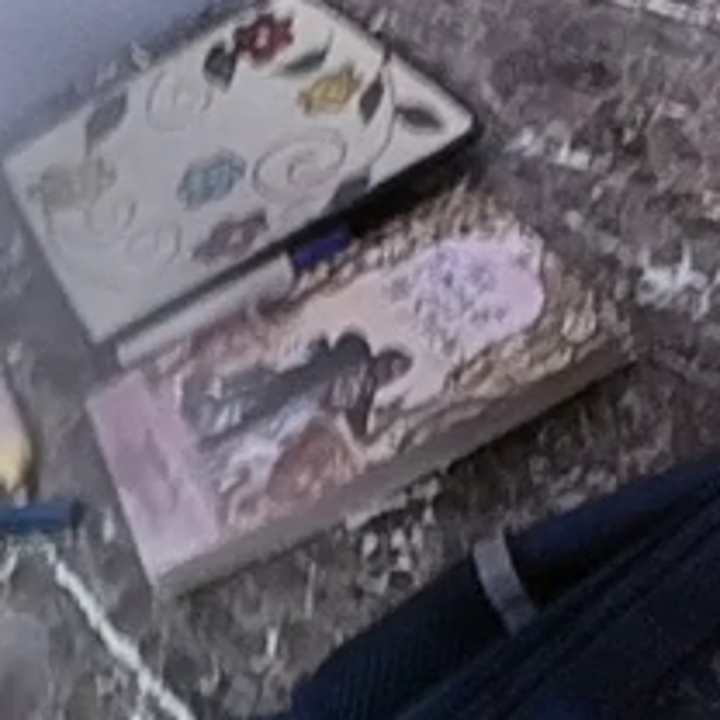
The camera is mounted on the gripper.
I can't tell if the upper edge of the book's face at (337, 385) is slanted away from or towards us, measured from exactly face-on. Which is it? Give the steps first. Normal (right, down, forward): [-0.30, -0.75, -0.59]
Result: away
